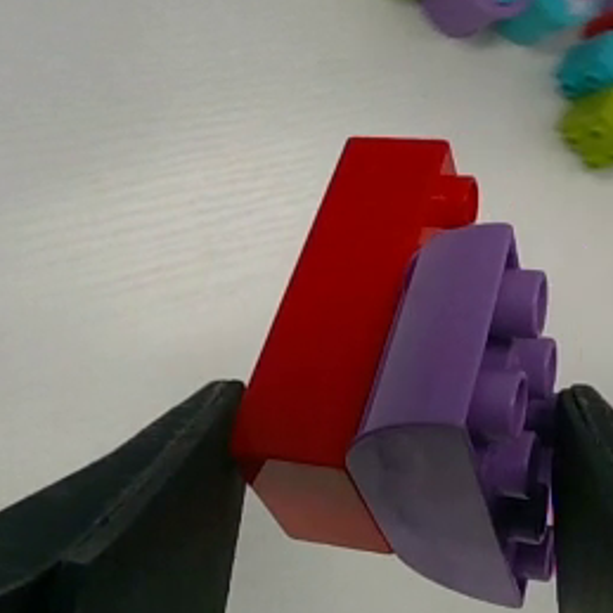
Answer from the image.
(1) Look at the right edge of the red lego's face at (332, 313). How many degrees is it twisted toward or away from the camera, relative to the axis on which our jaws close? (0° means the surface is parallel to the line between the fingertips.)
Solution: 13° toward.
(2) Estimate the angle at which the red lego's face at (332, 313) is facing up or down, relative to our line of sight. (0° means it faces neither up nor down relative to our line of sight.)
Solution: 37° up.
